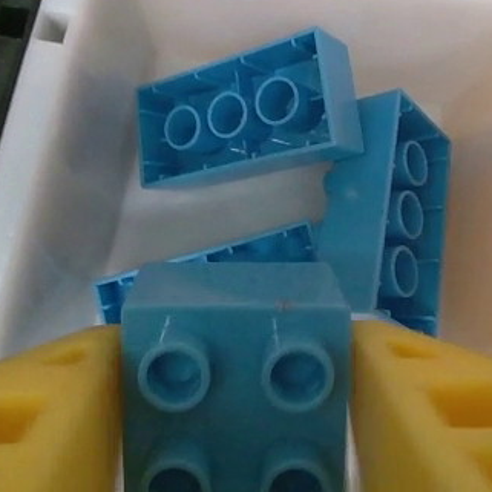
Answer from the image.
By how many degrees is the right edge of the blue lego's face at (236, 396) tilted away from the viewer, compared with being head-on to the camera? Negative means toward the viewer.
1

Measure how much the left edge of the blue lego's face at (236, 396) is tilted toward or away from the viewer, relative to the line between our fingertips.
0°

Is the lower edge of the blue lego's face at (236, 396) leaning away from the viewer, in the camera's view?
yes

